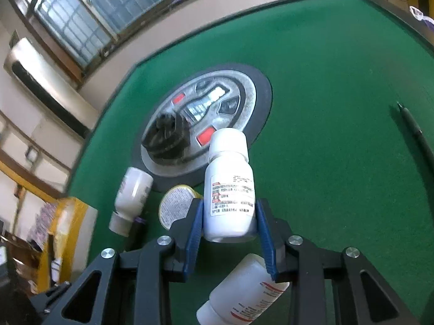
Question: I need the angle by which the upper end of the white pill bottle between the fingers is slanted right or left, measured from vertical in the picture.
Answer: 1° left.

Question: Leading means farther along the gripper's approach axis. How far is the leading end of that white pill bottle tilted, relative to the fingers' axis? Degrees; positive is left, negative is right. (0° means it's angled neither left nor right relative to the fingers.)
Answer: 1

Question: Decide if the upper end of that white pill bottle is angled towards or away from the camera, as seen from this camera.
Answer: Away.

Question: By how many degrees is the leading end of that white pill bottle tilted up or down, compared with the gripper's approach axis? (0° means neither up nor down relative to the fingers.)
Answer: 34° up.

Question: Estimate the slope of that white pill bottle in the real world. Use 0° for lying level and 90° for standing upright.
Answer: 5°.

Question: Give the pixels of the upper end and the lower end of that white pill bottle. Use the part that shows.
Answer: (227, 128) and (228, 242)

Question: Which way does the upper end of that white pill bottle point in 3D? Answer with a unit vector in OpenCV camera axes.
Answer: (0.03, -0.79, 0.61)

